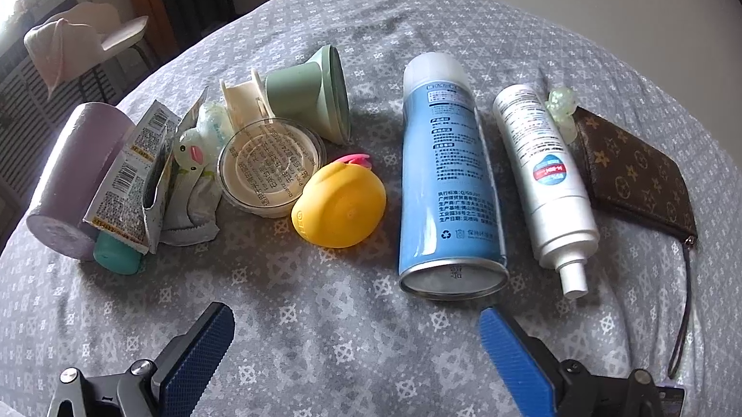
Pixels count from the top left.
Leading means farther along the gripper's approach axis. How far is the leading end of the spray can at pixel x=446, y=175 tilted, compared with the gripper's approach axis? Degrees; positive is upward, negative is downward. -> 48
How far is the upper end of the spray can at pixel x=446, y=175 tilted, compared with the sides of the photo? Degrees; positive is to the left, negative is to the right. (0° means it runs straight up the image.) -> 4
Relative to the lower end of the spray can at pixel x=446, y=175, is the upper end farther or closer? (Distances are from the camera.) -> farther
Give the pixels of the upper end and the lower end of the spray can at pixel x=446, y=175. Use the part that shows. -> x=431, y=52 and x=448, y=300
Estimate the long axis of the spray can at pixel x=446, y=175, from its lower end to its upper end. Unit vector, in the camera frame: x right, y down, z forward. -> (0.09, -0.87, 0.49)
